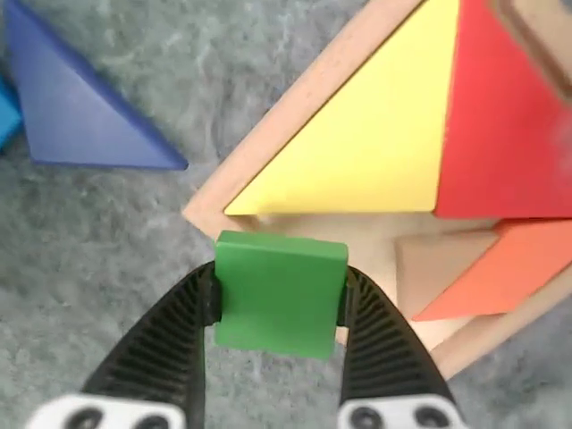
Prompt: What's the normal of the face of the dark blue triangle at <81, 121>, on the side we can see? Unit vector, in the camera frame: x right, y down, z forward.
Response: (0.01, 0.32, -0.95)

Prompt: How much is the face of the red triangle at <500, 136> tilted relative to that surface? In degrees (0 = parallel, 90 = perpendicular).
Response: 3°

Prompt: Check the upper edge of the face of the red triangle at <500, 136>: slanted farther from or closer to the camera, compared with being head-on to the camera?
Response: Closer

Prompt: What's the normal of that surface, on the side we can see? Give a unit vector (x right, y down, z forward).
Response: (-0.02, 0.36, -0.93)

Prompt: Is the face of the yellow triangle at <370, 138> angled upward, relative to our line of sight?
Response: No

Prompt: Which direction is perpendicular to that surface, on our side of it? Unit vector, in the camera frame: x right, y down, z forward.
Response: (-0.01, 0.35, -0.94)

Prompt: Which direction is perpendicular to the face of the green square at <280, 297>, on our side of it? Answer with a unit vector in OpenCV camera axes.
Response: (-0.11, 0.37, -0.92)

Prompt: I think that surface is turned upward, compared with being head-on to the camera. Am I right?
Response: No

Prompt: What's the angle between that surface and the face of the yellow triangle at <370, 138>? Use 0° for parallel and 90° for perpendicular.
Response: 6°

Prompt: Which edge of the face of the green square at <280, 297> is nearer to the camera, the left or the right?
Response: Right

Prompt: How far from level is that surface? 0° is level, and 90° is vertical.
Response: 6°

